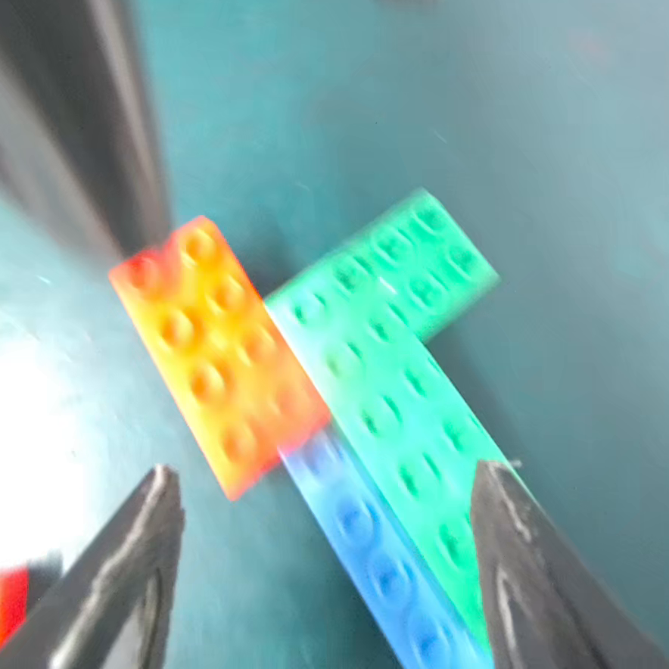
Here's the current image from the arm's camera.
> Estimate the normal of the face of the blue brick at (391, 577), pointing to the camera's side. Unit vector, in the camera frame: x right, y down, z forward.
(-0.15, -0.15, -0.98)
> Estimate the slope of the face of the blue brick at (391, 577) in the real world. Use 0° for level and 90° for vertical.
19°
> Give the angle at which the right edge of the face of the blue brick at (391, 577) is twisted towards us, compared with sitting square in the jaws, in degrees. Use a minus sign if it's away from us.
12
